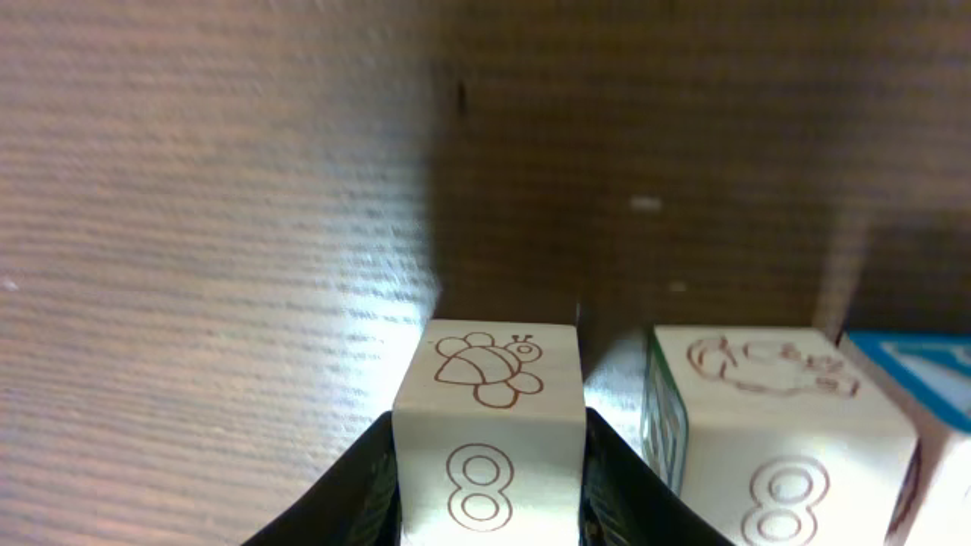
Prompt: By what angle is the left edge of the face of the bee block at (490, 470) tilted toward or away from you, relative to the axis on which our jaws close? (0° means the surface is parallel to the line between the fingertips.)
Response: 3° away

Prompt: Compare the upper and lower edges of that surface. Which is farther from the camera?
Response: Lower

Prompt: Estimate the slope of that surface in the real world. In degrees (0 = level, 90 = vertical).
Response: 6°

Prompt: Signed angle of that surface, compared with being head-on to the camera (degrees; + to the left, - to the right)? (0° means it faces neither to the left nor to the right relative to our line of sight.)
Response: 3

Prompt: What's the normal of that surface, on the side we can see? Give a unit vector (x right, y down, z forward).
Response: x=-0.04, y=0.30, z=-0.95

